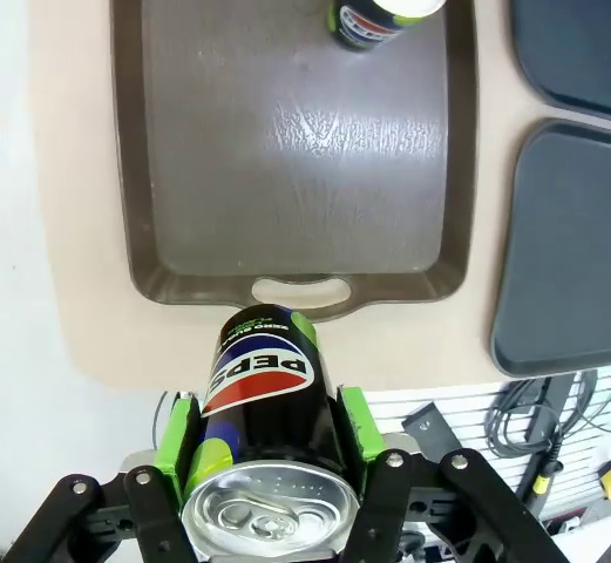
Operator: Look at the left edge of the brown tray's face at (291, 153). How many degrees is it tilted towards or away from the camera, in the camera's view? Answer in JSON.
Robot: {"direction": "towards", "degrees": 3}
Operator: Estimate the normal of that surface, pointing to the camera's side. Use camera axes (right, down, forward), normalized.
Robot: x=0.08, y=0.36, z=-0.93
